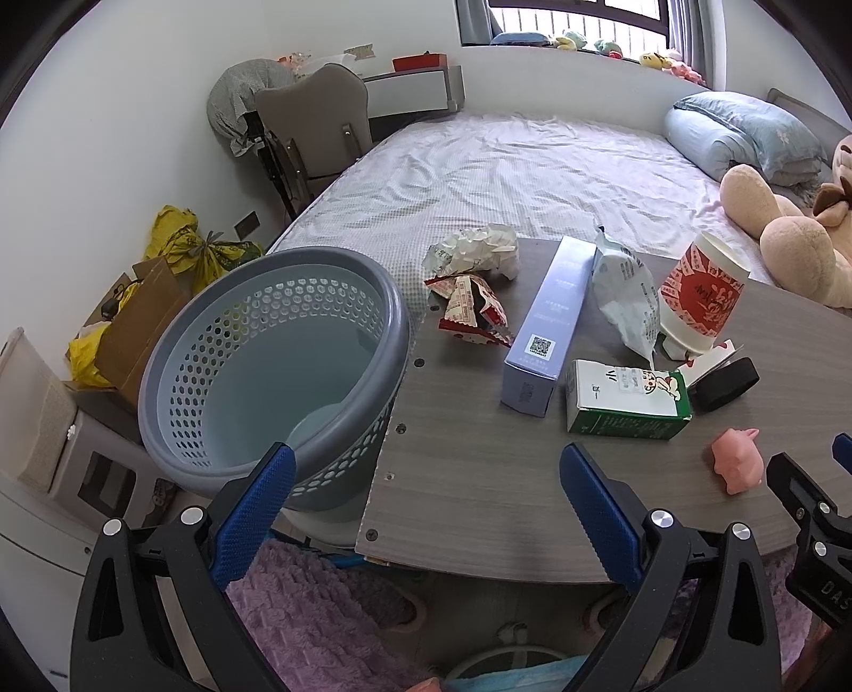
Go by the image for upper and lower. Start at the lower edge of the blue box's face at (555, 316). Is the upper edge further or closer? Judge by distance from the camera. Further.
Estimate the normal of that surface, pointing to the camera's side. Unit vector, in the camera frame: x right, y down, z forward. x=-0.11, y=-0.64, z=-0.76
